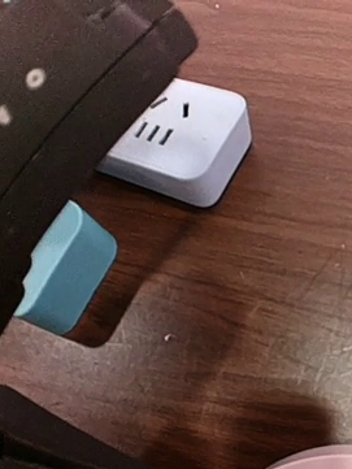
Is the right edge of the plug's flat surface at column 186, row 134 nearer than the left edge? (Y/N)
Y
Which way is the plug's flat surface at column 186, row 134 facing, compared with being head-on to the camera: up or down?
up
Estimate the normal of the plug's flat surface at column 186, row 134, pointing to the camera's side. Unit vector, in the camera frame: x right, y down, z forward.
[-0.31, -0.39, -0.87]
